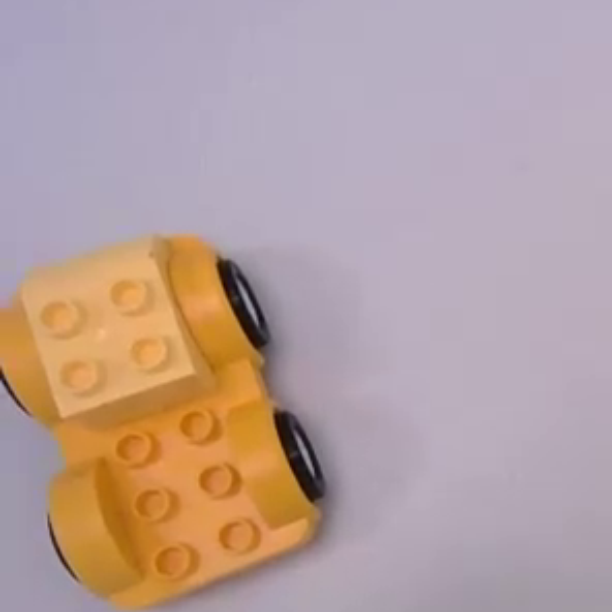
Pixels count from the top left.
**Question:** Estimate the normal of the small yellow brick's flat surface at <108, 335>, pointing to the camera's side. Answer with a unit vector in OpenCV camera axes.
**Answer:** x=-0.17, y=-0.30, z=-0.94

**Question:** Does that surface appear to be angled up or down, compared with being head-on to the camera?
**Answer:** Up

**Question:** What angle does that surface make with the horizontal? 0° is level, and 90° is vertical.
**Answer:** 2°

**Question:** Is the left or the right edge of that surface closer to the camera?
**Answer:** Right

